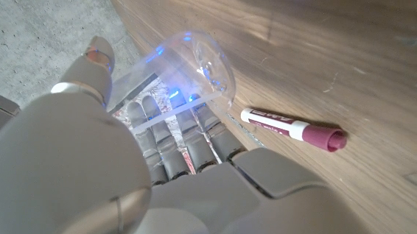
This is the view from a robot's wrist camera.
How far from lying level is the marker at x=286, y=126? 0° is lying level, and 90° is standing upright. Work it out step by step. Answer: Ends: right x=345, y=144; left x=241, y=112
Axis, left to right (right, down, forward): [0.42, 0.20, -0.89]
Up: [-0.76, 0.60, -0.23]
Result: 1°.
